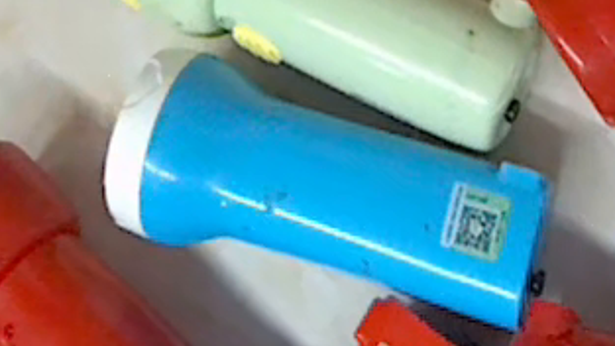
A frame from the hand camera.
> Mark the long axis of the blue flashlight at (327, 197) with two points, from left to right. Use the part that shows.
(113, 132) and (540, 260)
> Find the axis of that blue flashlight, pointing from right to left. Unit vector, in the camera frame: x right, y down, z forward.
(-0.93, -0.26, 0.24)
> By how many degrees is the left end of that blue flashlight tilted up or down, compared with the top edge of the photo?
Up by 17°
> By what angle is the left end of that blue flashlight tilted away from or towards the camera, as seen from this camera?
Away by 13°
